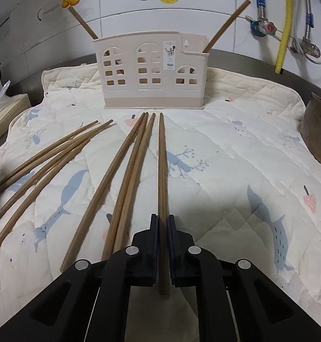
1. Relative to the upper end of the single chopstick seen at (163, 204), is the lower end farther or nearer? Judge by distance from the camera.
Nearer.
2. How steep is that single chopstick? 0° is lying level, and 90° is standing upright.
0°.
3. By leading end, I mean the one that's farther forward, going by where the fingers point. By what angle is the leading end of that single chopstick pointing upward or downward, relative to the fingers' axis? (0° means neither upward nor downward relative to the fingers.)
Up by 34°.
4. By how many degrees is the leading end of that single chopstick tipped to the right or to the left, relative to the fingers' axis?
0°.
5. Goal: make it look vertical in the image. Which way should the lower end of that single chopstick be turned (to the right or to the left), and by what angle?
Turn it left by 1°.
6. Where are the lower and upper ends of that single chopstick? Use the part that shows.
(163, 294) and (161, 112)
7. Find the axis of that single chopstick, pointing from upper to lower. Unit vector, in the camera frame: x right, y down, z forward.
(0.00, 0.72, -0.70)
